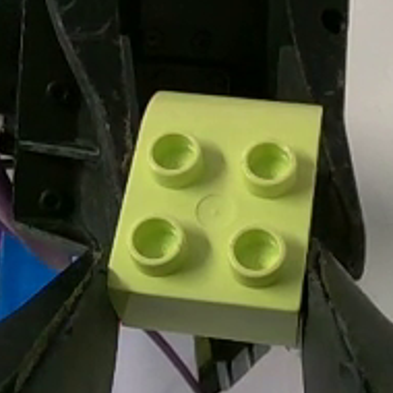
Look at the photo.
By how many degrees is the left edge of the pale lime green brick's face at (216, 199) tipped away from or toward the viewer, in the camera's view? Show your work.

Normal (right, down, forward): [-0.05, -0.44, -0.90]
Result: 2 degrees away from the viewer

